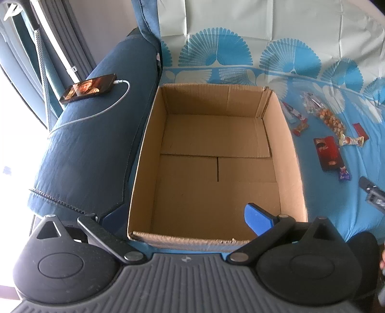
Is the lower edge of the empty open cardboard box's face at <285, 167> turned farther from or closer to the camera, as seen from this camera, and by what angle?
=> 2 degrees closer
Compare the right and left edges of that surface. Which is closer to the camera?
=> right
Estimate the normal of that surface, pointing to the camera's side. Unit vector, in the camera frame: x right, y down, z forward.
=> (-1.00, -0.02, 0.07)
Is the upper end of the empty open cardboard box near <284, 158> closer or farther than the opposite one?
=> farther
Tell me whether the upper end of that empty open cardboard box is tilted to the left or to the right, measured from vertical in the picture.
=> left
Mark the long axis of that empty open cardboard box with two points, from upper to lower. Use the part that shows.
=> <265, 94> and <293, 223>
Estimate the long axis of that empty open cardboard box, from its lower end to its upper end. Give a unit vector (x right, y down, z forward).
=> (0.05, -0.86, 0.51)
